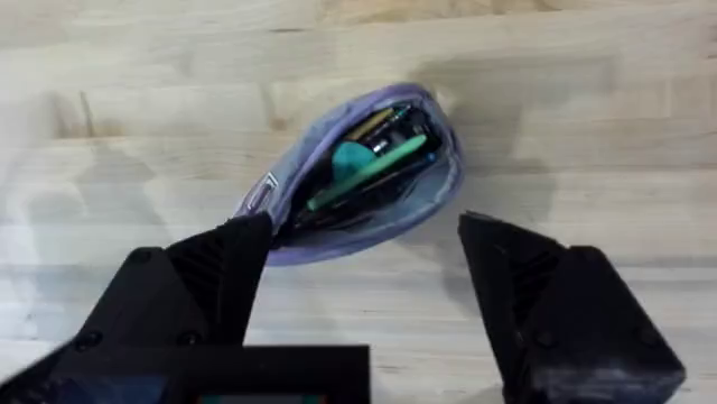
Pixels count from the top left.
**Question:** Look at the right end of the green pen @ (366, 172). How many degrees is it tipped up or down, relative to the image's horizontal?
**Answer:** 31 degrees up

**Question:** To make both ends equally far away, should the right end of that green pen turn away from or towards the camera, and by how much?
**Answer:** turn it 5 degrees away from the camera

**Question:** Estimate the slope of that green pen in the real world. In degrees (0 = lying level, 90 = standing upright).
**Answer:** 5 degrees

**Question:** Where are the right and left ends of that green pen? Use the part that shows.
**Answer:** (426, 137) and (307, 207)

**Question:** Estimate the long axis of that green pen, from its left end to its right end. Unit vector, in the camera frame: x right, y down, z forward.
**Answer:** [0.85, -0.50, -0.14]

